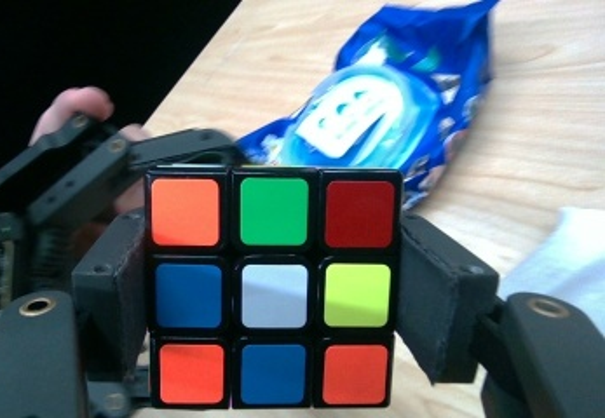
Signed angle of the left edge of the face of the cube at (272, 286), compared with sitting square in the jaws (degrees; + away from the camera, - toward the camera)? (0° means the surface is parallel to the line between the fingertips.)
0

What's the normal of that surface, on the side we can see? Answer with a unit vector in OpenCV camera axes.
(0.18, 0.07, -0.98)

